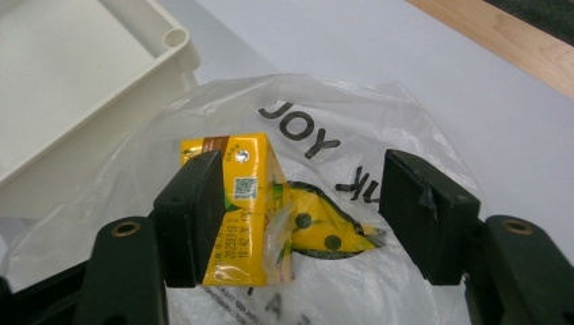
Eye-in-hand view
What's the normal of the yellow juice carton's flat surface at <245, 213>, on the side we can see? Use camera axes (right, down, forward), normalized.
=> [-0.07, -0.35, -0.93]
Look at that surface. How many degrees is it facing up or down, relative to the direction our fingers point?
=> 38° up.
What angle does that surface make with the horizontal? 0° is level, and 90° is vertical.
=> 2°.
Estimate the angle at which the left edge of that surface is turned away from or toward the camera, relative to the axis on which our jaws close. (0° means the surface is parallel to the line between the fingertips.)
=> 4° away.
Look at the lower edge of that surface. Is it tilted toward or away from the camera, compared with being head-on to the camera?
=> Toward.
